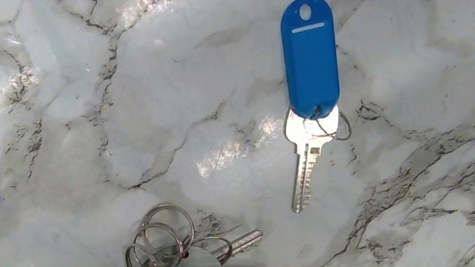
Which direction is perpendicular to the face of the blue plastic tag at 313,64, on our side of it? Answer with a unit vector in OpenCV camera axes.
x=0.31, y=0.02, z=-0.95

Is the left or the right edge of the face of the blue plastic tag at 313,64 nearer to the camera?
left

